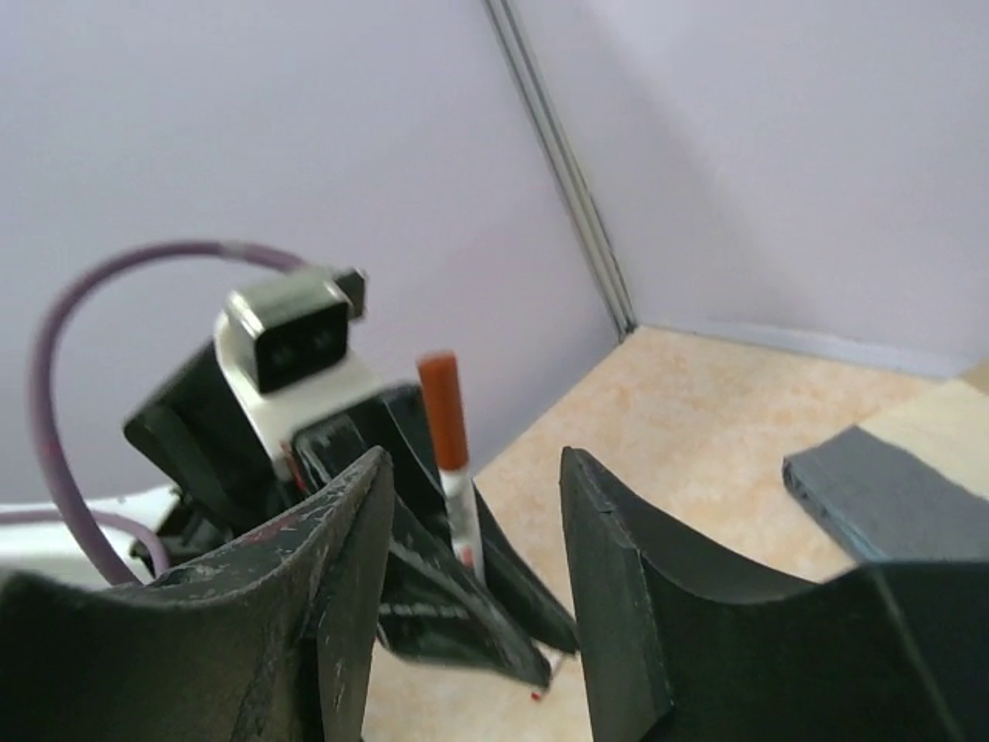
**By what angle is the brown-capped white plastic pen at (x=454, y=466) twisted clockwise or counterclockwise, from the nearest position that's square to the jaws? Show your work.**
Ends: upper (x=435, y=353); lower (x=473, y=583)
Axis, lower to upper (right, down, forward): [-0.10, -0.88, -0.47]
Fingers: [0.00, -0.76, 0.65]
Result: 7° CCW

